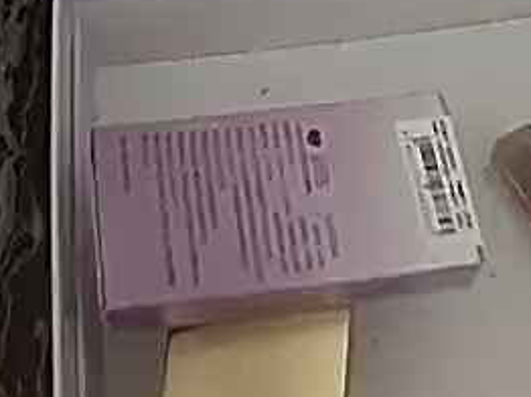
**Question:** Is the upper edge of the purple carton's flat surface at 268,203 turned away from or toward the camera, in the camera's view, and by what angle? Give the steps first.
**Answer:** Normal (right, down, forward): x=0.01, y=-0.42, z=-0.91
Result: 25° away.

